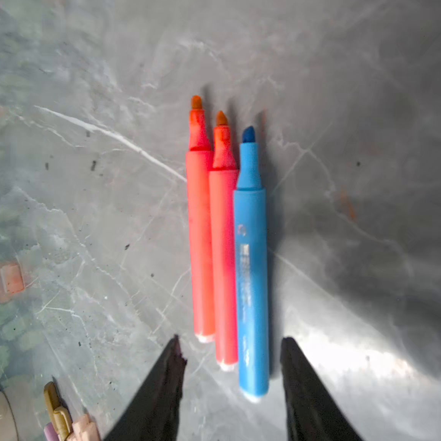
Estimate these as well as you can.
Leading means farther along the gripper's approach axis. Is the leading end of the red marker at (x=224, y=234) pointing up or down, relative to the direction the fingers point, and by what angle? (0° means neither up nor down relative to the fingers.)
Up by 70°
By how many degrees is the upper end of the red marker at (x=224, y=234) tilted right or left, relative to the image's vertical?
Left by 1°
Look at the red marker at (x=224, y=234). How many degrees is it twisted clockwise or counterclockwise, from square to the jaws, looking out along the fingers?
Counterclockwise by 1°
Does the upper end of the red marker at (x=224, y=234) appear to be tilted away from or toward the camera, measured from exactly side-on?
Toward the camera
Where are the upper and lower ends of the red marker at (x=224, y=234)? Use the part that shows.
(x=221, y=111) and (x=227, y=370)
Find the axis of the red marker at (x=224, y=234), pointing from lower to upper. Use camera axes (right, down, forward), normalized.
(-0.02, -0.99, -0.17)
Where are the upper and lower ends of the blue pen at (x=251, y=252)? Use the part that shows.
(x=249, y=126) and (x=255, y=401)
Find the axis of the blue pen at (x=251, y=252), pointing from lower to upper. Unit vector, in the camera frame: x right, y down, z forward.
(-0.03, -0.98, -0.17)
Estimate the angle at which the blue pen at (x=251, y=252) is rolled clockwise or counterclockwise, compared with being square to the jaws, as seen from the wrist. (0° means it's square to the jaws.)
Counterclockwise by 2°
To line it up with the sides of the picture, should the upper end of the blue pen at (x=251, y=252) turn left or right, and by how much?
Turn it right by 1°
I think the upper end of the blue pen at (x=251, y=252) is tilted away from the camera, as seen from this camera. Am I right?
No
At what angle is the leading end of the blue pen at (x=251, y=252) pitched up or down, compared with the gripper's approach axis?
Up by 70°
